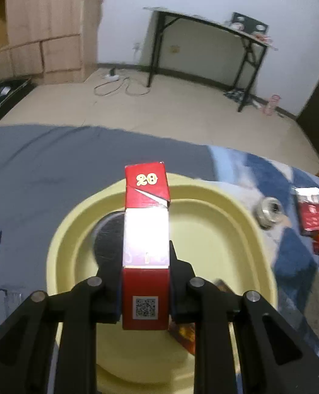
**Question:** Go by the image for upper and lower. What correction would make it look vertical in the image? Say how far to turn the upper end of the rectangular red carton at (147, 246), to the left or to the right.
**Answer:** 0 degrees

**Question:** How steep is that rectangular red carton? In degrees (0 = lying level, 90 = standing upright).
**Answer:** 9 degrees

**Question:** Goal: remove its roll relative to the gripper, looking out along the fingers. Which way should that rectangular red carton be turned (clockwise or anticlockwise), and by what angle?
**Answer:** Turn it 1 degree anticlockwise

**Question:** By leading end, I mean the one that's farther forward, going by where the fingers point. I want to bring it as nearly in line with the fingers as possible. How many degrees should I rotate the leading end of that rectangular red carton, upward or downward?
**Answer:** Turn it 57 degrees downward

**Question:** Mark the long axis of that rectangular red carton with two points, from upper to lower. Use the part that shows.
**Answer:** (147, 161) and (146, 330)

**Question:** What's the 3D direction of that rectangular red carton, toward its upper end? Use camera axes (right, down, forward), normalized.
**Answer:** x=-0.02, y=-0.94, z=0.34

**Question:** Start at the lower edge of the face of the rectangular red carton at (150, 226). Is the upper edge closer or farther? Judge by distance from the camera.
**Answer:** Farther

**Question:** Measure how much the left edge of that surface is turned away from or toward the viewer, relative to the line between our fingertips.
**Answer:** 4 degrees away from the viewer

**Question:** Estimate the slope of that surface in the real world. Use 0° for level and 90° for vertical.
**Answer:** 11 degrees

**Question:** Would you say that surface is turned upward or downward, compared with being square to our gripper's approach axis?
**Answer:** Upward

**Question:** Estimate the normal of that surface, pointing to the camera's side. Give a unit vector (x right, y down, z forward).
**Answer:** x=0.03, y=-0.37, z=-0.93

